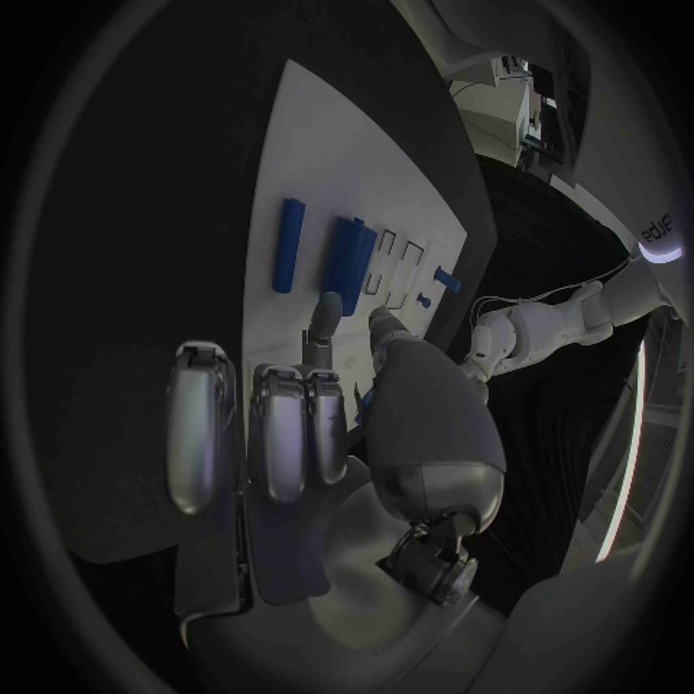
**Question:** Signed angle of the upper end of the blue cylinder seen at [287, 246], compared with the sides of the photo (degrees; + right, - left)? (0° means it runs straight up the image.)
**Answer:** 10

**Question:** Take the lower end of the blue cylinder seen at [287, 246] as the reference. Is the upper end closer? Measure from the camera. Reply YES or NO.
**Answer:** YES

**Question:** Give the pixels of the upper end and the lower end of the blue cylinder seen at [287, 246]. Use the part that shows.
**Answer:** [296, 199] and [280, 292]

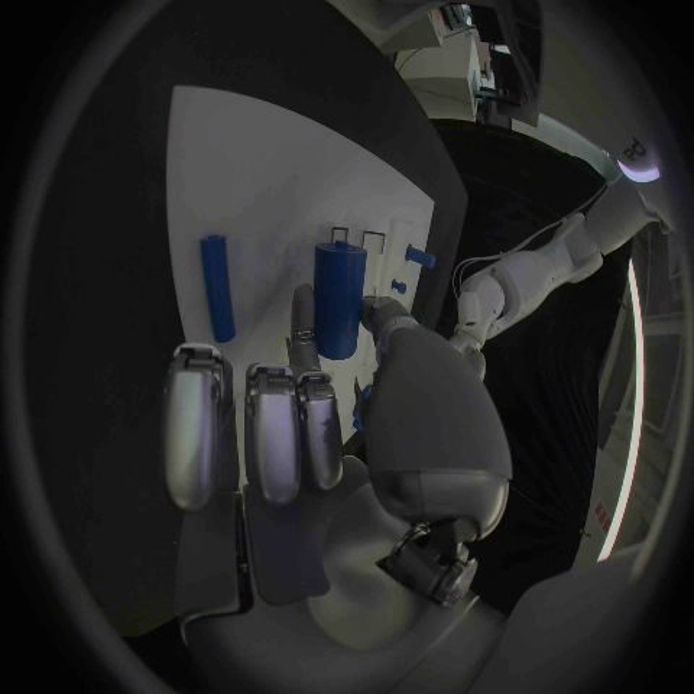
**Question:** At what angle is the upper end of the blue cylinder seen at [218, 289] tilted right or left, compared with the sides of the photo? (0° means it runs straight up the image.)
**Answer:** 7° left

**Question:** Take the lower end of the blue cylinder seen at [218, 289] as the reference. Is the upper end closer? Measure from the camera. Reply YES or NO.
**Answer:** YES

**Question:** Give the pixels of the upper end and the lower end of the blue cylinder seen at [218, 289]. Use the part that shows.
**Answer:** [212, 235] and [226, 341]

